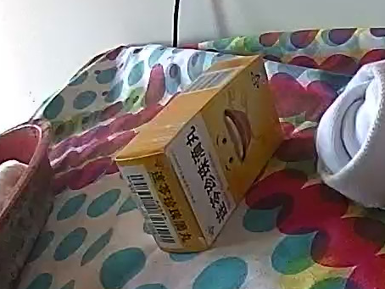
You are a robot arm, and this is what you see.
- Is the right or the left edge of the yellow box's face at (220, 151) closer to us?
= left
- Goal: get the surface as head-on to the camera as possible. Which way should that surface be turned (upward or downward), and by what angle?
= turn it 6° down
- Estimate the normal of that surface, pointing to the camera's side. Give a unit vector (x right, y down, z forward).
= x=0.77, y=-0.08, z=-0.63
